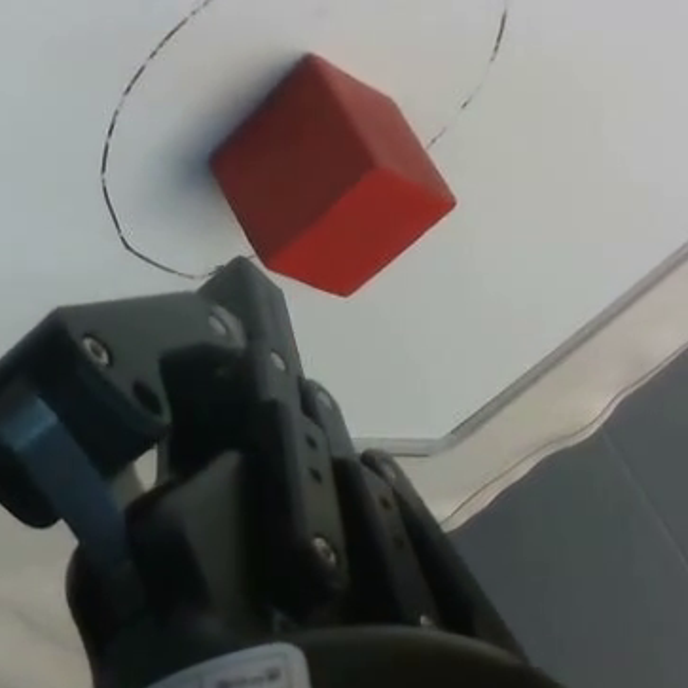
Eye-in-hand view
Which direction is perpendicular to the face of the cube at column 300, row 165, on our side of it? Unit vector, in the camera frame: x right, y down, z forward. (-0.61, -0.14, -0.78)
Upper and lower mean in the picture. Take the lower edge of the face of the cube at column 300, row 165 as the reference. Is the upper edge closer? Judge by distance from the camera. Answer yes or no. No
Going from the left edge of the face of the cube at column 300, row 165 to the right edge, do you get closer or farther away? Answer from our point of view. Closer
